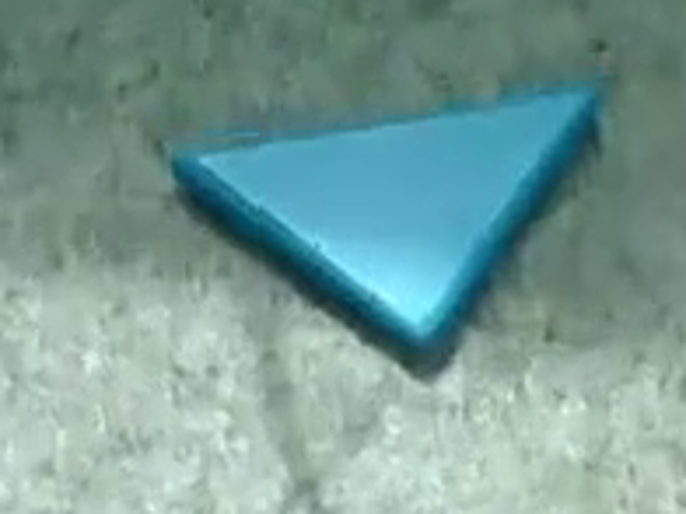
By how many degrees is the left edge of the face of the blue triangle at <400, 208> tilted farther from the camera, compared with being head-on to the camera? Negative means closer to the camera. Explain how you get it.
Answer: Normal (right, down, forward): [-0.03, -0.27, -0.96]
Result: 0
